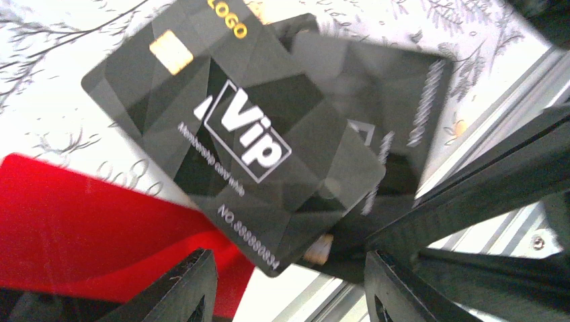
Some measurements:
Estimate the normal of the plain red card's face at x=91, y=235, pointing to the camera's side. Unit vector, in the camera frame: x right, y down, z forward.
(0.44, 0.10, -0.89)

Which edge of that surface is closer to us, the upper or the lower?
Upper.

